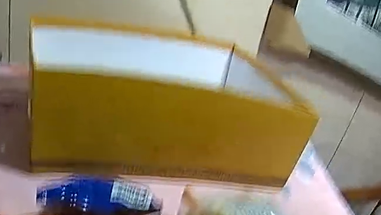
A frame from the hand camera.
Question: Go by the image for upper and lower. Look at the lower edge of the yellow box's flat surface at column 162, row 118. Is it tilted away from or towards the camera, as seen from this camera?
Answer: Away

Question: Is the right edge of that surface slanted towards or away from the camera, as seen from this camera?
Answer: Away

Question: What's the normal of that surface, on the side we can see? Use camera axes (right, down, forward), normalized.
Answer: (0.33, 0.48, -0.81)

